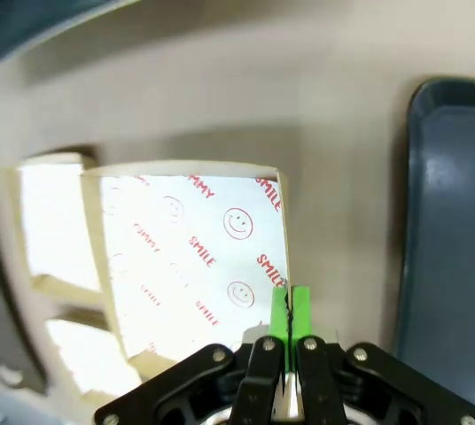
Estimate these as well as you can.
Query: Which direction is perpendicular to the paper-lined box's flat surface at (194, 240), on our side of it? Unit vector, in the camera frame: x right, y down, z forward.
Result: [-0.36, 0.26, -0.89]
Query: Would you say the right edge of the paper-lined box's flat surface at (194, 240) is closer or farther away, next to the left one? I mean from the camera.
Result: Closer
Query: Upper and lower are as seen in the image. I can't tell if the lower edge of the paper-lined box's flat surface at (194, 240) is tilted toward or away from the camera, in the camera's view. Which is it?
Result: Away from the camera
